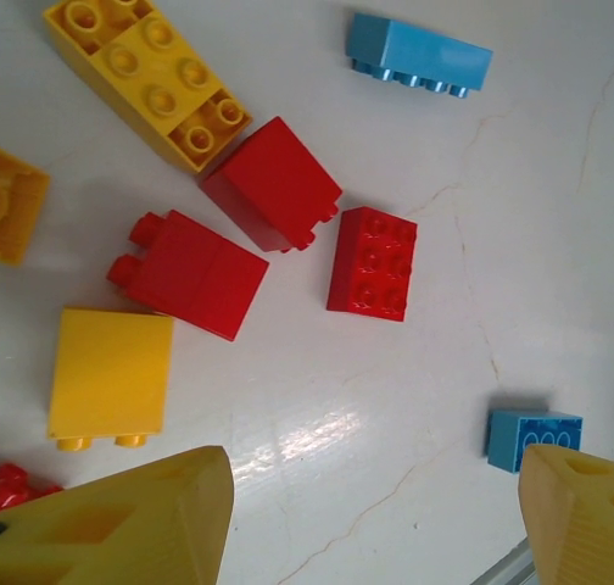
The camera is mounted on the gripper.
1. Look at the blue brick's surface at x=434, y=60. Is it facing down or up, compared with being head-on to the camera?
down
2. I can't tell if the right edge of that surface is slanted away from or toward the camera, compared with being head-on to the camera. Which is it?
away
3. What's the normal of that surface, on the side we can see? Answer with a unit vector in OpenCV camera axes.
[0.42, 0.48, -0.77]
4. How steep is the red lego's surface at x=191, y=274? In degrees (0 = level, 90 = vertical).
1°
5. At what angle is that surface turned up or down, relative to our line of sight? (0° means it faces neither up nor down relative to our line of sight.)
2° up
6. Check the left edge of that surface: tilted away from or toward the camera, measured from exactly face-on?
toward
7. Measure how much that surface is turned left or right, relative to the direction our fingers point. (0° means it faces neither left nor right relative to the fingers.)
37° right
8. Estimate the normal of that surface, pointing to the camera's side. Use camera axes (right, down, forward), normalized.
[0.44, 0.00, -0.90]
